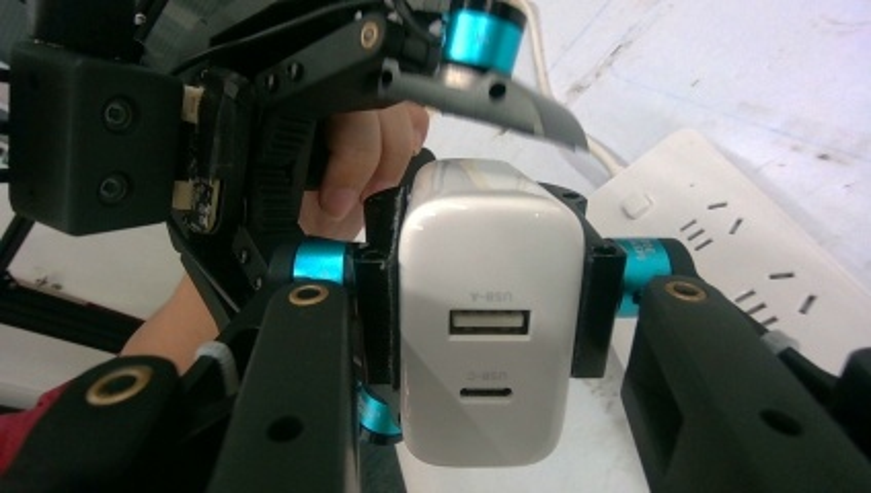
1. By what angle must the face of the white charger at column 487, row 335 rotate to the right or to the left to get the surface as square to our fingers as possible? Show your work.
Normal (right, down, forward): x=-0.01, y=0.26, z=-0.96
Fingers: x=-0.01, y=-0.31, z=0.95
Result: Turn it to the right by 1°
